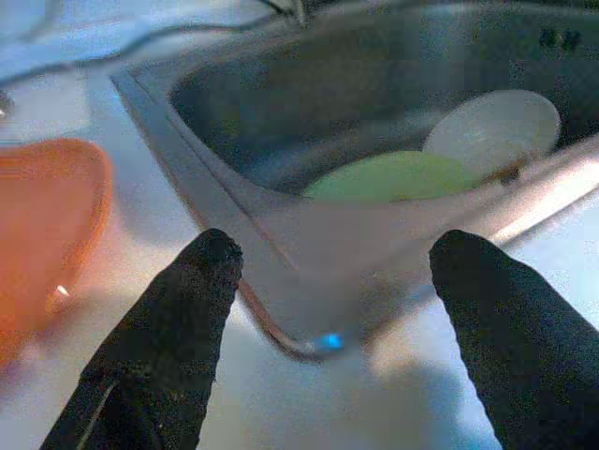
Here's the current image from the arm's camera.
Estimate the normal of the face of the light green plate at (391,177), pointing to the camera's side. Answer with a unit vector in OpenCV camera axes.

[-0.07, -0.70, -0.71]

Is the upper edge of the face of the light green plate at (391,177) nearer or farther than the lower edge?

Farther

